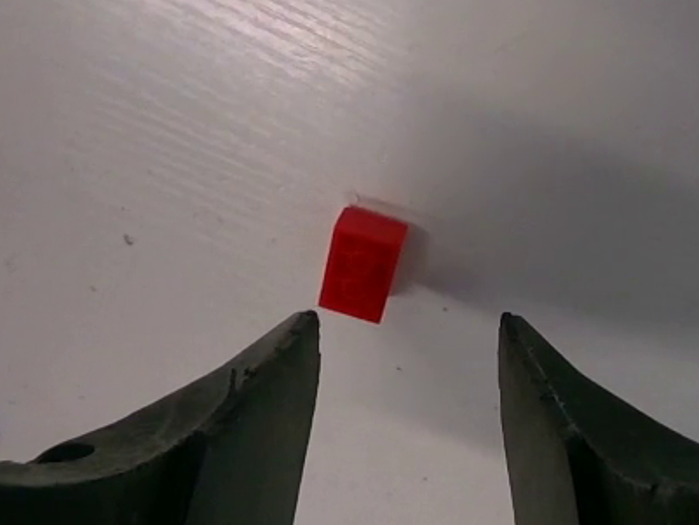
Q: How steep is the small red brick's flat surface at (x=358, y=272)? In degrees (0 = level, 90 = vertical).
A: 3 degrees
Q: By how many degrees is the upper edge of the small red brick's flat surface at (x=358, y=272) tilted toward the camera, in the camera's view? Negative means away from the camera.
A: 31
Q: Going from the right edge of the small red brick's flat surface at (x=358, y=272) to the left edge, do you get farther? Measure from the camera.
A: yes
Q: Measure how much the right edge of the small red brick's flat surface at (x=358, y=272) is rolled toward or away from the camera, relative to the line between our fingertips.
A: 7 degrees toward the camera
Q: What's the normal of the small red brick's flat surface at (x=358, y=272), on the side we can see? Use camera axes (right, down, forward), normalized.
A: (-0.23, 0.49, -0.84)
